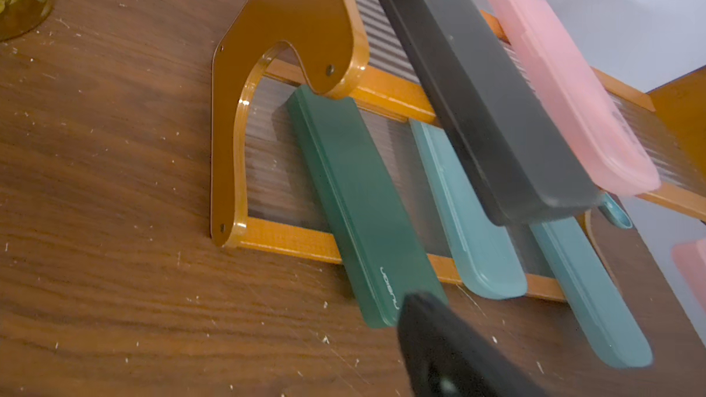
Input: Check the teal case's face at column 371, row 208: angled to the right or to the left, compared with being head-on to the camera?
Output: right
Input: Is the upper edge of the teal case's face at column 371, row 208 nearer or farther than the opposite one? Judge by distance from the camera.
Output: farther
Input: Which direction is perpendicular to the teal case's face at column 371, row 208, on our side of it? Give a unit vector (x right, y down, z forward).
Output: (0.65, -0.38, -0.66)
